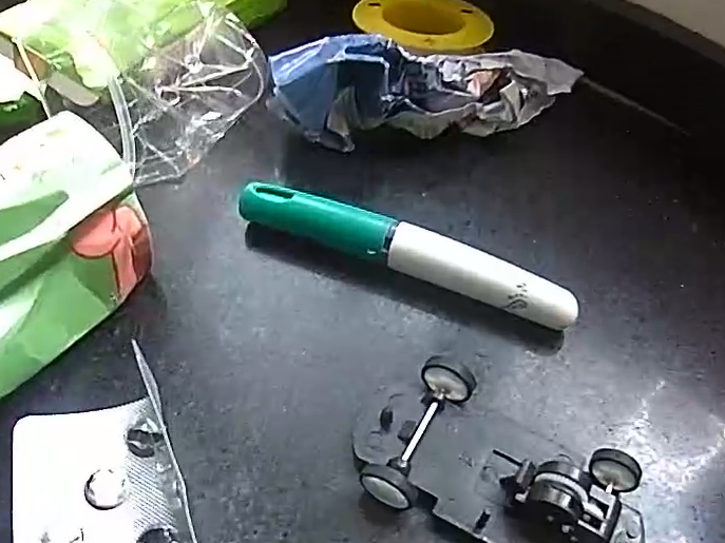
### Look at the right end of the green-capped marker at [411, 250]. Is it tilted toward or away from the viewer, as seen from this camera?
toward the viewer

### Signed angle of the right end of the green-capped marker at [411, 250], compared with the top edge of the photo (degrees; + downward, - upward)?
20

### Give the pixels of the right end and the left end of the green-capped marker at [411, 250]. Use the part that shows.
[576, 318] and [239, 196]

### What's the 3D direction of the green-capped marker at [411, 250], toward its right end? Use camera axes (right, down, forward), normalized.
(0.92, 0.32, -0.22)

